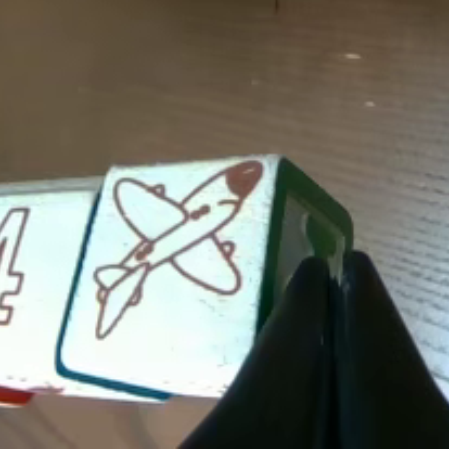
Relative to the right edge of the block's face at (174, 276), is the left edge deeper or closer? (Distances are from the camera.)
deeper

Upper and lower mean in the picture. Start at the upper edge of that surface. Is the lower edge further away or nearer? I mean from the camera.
nearer

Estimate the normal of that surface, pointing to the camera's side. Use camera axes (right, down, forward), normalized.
x=-0.52, y=-0.28, z=-0.81

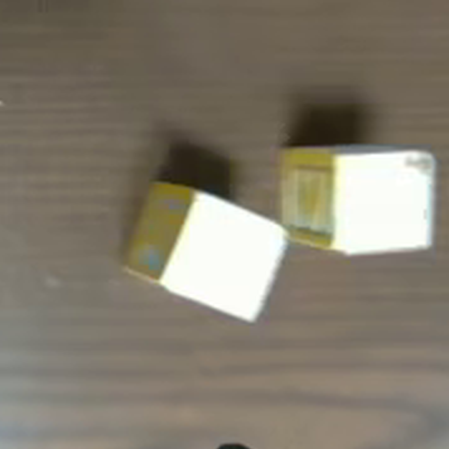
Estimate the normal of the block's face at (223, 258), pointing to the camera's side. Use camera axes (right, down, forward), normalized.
x=0.49, y=0.18, z=-0.85

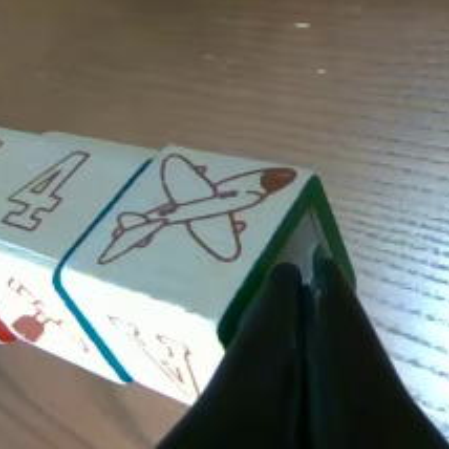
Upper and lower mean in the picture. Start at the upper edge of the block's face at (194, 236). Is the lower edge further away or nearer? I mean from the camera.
nearer

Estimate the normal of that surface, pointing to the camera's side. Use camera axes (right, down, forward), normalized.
x=-0.28, y=-0.66, z=-0.70

